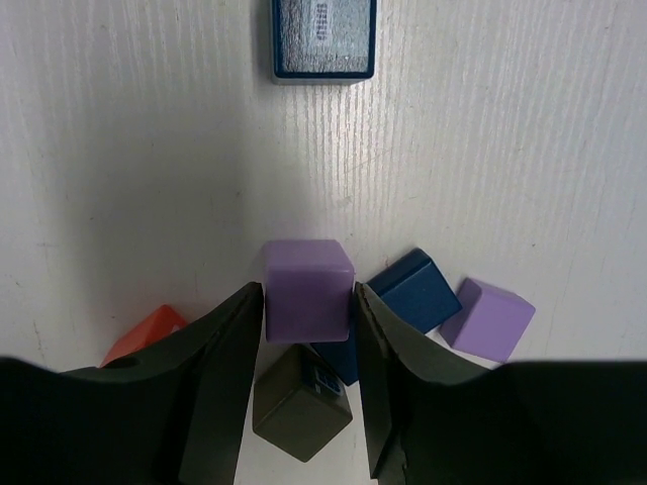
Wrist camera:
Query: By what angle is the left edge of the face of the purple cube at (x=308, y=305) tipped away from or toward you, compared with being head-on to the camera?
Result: 5 deg toward
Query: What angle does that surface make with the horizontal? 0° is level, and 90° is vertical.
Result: 3 deg
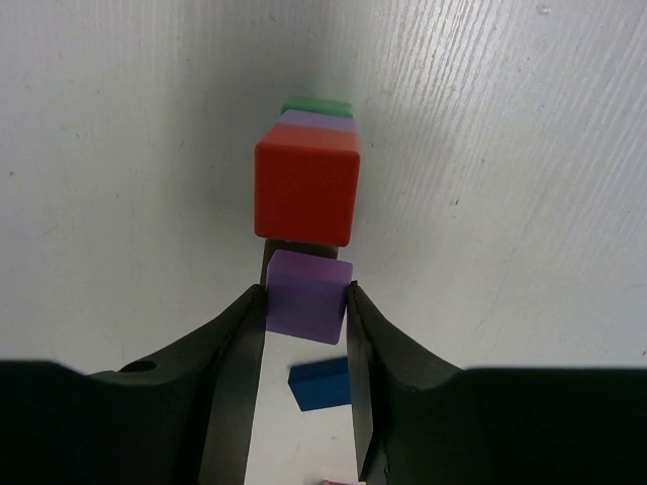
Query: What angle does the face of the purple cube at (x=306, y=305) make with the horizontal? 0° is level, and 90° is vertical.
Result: 2 deg
